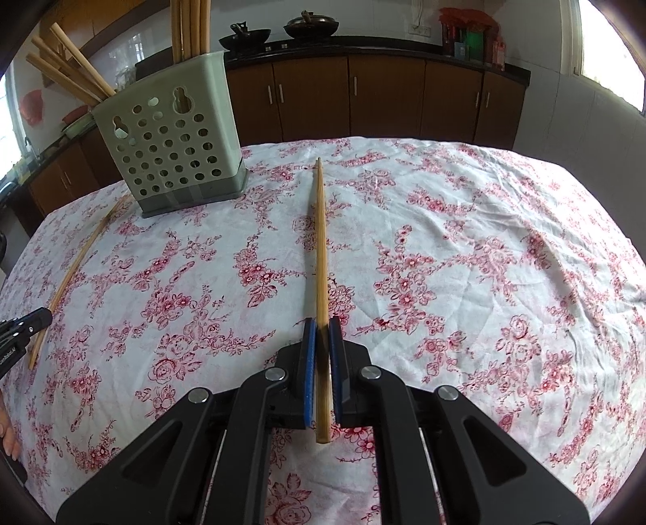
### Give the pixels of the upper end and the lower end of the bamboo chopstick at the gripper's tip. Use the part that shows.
(320,157) and (324,443)

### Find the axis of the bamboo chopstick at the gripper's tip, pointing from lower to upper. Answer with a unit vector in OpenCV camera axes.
(-0.01, -0.75, 0.66)

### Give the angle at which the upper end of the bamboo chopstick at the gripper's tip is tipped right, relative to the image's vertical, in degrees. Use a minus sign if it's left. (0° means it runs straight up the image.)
-1

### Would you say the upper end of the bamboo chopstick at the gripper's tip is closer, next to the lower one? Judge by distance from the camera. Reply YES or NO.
NO

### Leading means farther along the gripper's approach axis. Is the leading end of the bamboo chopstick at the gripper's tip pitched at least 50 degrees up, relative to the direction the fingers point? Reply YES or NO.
NO

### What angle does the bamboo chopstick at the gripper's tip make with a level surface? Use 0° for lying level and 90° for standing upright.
0 degrees

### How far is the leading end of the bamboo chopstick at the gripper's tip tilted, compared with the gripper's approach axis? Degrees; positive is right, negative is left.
-1

